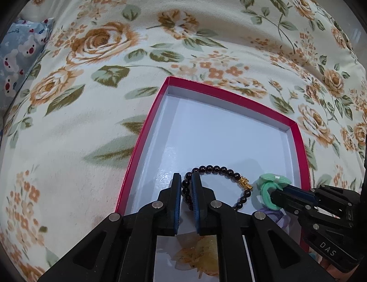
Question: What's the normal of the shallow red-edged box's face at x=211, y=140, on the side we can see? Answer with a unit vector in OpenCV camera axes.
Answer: x=0.16, y=-0.45, z=-0.88

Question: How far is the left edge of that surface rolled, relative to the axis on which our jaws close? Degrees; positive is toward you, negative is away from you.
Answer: 9

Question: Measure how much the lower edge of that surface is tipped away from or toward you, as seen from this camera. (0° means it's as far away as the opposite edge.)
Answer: Toward by 29 deg

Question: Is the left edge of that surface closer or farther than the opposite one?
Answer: Closer

